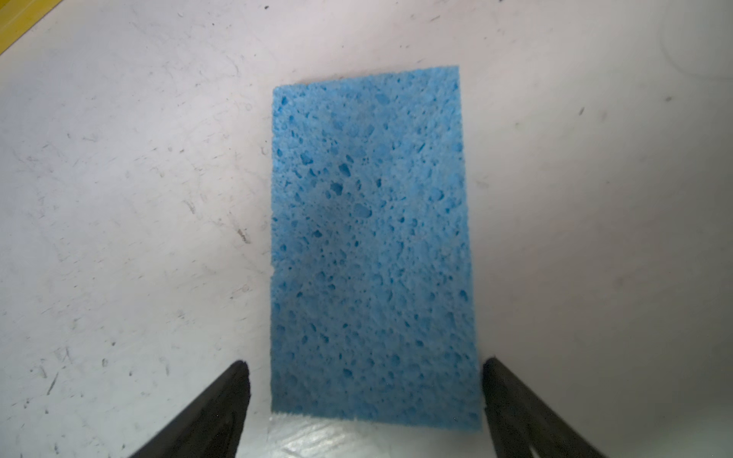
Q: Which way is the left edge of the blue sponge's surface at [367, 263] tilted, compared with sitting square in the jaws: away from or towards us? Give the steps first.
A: Normal (right, down, forward): x=-0.13, y=-0.08, z=-0.99
Line between the fingertips: x=1.00, y=0.00, z=0.01
Result: Away from us
